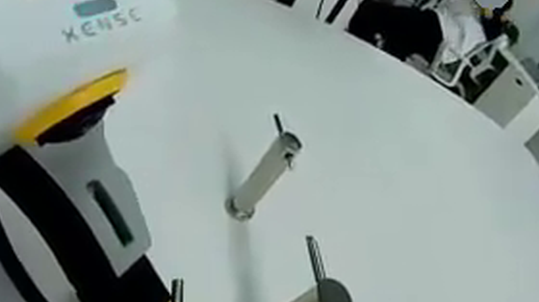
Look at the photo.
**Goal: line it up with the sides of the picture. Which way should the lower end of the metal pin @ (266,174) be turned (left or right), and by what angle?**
Turn it right by 38 deg

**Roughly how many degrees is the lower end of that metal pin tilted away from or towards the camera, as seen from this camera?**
Away by 39 deg

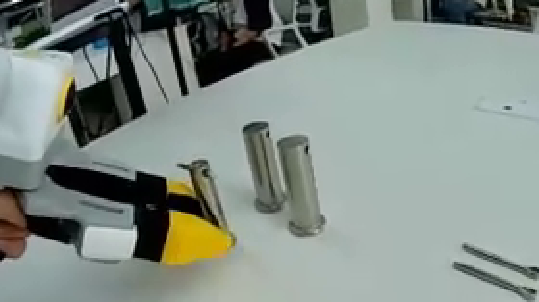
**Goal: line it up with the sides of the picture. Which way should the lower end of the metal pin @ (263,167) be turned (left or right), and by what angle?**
Turn it left by 13 deg

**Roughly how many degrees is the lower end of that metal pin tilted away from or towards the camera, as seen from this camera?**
Away by 25 deg

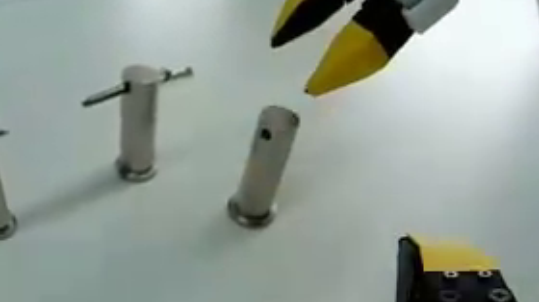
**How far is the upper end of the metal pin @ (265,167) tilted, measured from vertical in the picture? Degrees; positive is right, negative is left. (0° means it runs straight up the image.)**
18

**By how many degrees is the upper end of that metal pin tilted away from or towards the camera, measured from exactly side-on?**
Towards by 42 deg

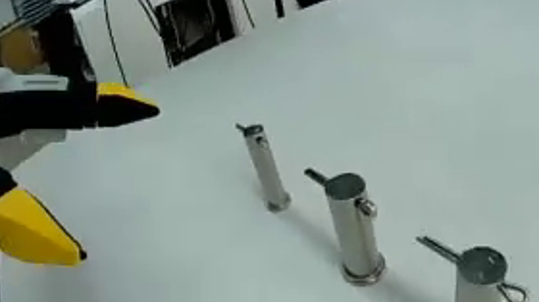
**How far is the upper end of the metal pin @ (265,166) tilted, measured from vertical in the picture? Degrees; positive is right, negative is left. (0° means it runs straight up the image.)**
-20

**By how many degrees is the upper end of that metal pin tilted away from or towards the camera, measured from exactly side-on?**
Towards by 35 deg

